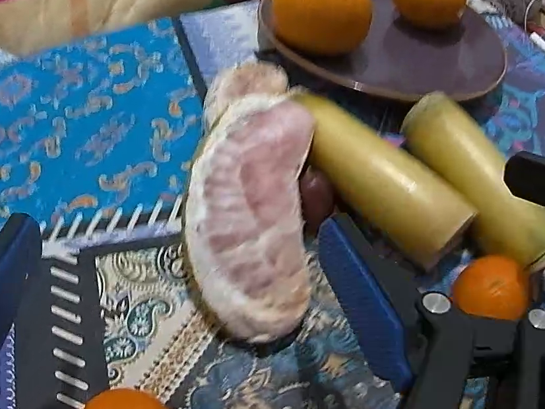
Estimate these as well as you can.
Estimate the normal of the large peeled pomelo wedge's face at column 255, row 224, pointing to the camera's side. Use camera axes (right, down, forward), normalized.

x=0.19, y=-0.36, z=-0.91

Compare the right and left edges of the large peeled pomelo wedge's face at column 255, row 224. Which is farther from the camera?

the right edge

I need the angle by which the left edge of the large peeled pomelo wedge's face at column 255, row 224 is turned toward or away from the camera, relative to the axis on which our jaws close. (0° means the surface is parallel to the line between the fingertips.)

1° away from the camera

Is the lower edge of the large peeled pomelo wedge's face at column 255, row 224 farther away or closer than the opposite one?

closer

